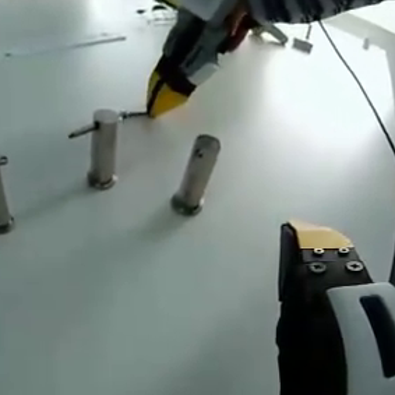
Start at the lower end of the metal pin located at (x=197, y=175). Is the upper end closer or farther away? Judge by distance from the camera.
closer
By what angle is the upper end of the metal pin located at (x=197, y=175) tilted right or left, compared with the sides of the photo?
19° right
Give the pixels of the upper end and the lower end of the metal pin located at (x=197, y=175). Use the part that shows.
(x=210, y=135) and (x=182, y=213)
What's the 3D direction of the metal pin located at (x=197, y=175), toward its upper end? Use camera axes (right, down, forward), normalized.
(0.26, -0.68, -0.69)
